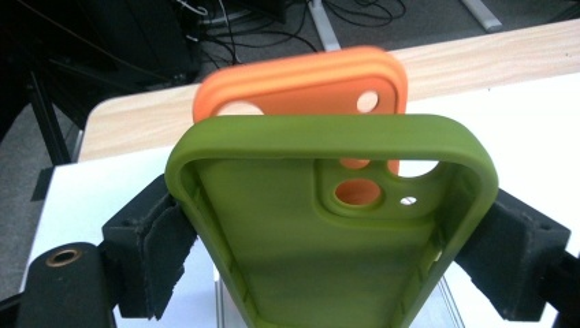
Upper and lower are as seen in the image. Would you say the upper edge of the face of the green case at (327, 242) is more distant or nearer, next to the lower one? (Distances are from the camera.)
nearer
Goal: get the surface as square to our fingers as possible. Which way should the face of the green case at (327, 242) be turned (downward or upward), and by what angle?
turn it up by 19 deg
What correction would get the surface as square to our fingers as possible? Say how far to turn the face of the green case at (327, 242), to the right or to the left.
turn it right by 4 deg
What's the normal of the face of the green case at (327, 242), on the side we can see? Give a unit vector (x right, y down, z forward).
x=-0.07, y=0.59, z=-0.81
